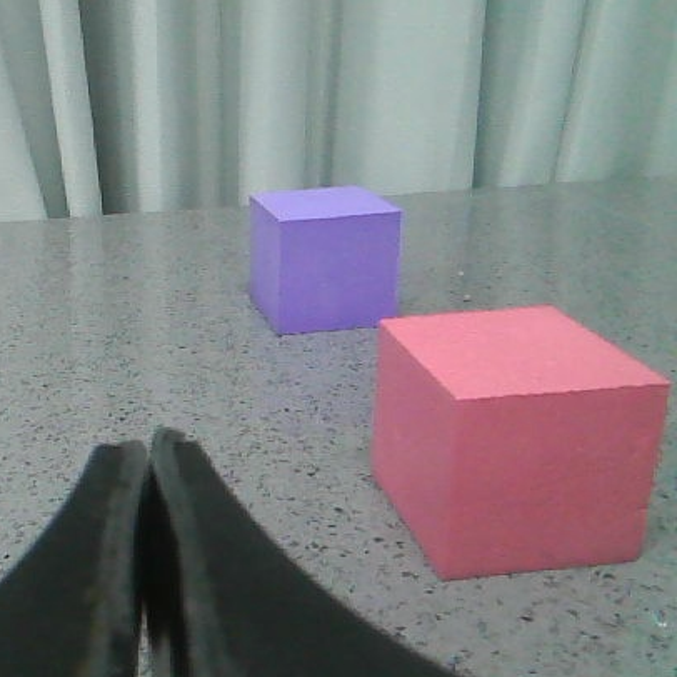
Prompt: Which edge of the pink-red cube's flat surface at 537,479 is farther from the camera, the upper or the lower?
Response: Lower.

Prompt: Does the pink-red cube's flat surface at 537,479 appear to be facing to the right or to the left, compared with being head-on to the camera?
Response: Right.

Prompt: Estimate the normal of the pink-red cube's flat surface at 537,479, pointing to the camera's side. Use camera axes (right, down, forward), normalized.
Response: (0.27, 0.38, -0.88)

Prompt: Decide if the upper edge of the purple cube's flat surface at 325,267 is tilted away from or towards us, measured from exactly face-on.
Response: Towards.

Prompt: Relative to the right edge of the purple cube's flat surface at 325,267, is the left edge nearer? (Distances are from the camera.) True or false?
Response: True.

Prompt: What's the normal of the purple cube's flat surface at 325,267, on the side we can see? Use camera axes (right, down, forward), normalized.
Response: (0.33, 0.40, -0.86)

